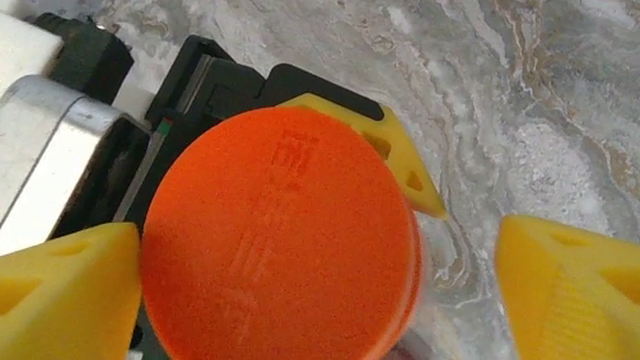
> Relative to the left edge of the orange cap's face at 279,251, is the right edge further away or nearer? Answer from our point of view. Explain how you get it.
Normal (right, down, forward): x=-0.13, y=-0.19, z=-0.97
Result: Nearer.
